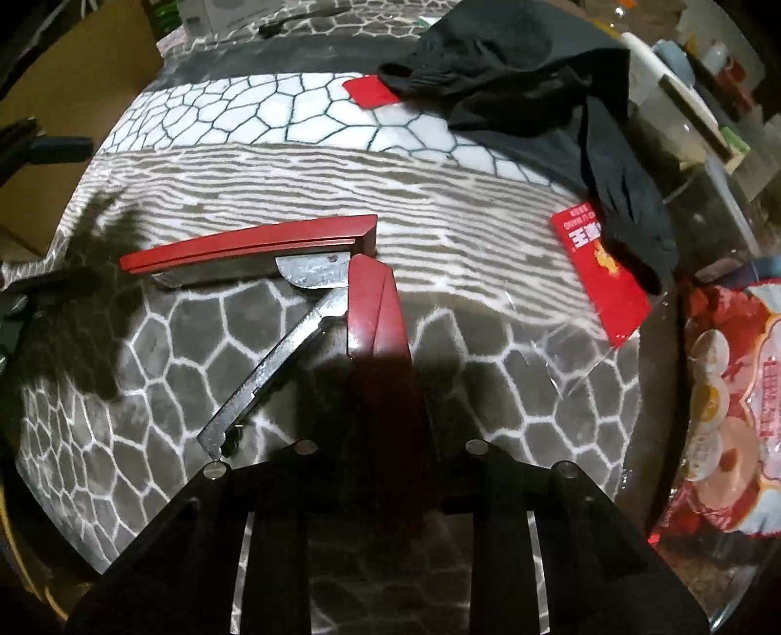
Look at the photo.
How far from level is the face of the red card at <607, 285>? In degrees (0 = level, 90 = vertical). 4°
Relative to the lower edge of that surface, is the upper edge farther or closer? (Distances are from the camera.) farther
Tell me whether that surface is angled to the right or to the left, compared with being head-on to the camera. right
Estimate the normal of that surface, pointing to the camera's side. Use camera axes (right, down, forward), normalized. (0.08, -0.18, -0.98)
